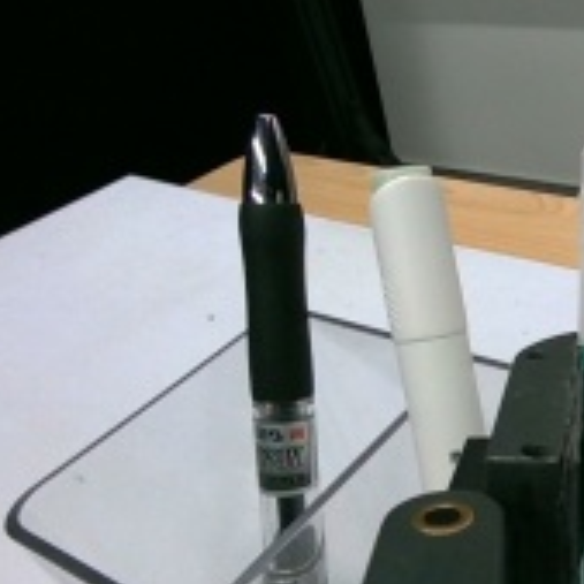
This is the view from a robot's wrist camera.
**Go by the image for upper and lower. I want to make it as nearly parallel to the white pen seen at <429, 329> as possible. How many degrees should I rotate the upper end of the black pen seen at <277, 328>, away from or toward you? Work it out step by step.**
Ends: upper <265, 115>; lower <290, 537>
Axis, lower to upper (right, down, forward): [-0.04, -0.99, -0.15]
Other ends: upper <402, 169>; lower <455, 486>
Other axis, lower to upper: [-0.15, -0.99, 0.05]
Result: Turn it 11° away from me

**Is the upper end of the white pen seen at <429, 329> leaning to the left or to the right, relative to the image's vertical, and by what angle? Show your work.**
Ends: upper <402, 169>; lower <455, 486>
Result: 9° to the left

